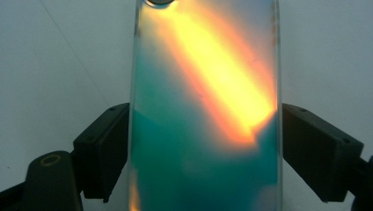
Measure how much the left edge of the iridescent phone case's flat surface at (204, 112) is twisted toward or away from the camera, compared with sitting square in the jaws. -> 0°
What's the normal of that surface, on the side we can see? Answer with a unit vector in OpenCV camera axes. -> x=0.00, y=-0.13, z=-0.99
